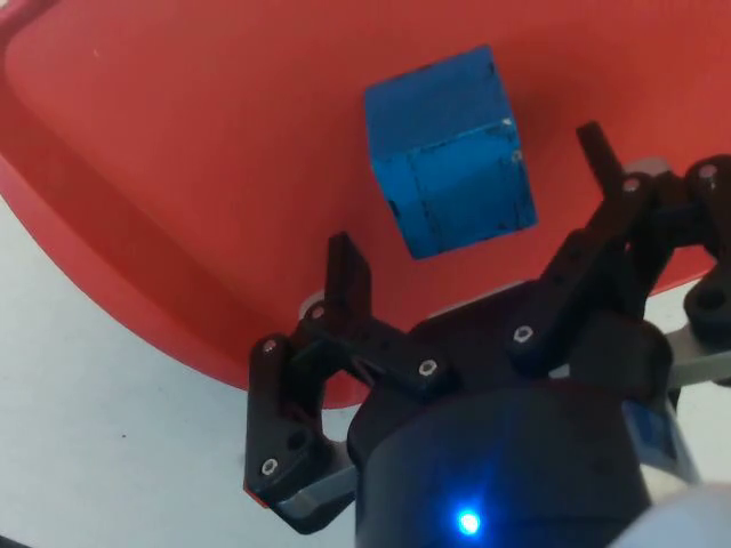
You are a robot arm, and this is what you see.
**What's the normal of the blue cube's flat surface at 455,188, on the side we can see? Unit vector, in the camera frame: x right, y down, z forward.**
[-0.01, 0.71, -0.71]

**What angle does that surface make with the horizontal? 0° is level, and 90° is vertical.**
2 degrees

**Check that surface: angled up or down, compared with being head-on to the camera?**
down

